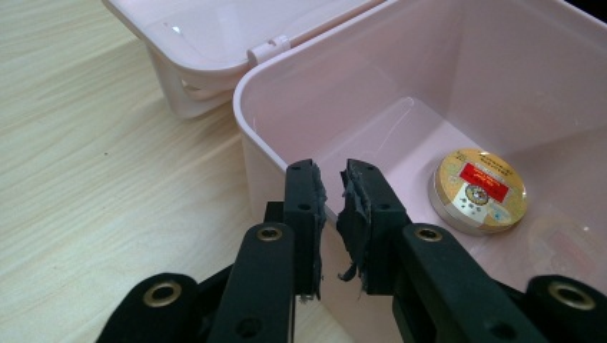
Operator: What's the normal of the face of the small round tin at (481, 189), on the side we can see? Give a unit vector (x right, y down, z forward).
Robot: (0.06, -0.50, -0.87)
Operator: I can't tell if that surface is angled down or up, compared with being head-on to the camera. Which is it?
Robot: up
